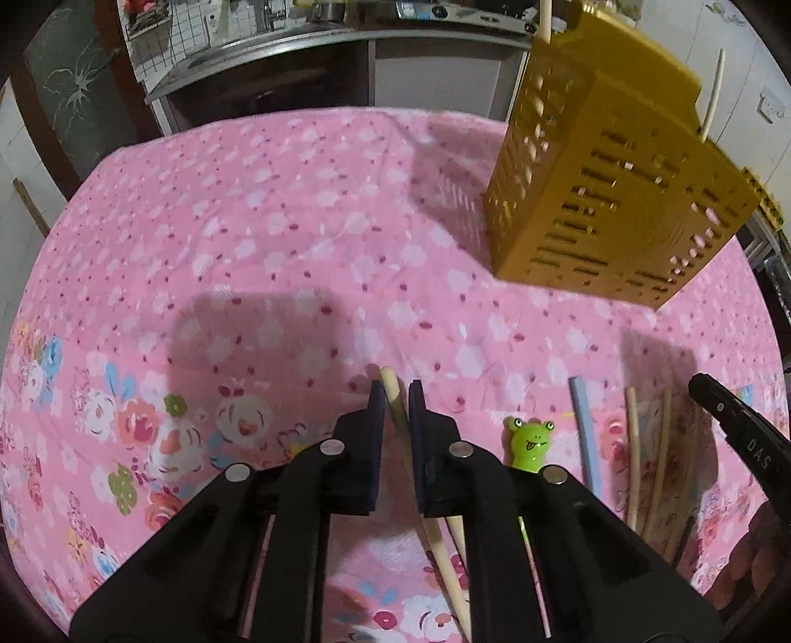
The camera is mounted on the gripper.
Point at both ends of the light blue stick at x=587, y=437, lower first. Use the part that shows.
x=595, y=499 and x=574, y=376
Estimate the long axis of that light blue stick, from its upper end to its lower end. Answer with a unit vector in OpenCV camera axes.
x=0.10, y=0.90, z=-0.43
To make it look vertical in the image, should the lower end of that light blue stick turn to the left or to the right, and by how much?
turn it 10 degrees to the left
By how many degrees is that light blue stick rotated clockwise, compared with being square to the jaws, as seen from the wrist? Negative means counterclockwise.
-8
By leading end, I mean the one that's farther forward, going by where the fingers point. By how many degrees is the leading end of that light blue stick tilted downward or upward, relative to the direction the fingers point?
48 degrees upward
